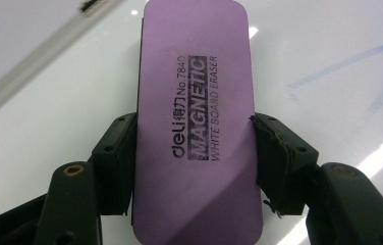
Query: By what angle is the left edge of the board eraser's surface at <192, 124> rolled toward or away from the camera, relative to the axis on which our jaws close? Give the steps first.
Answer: Normal (right, down, forward): x=0.12, y=-0.21, z=-0.97
Line between the fingertips: x=1.00, y=0.01, z=0.08
Result: toward the camera by 2 deg
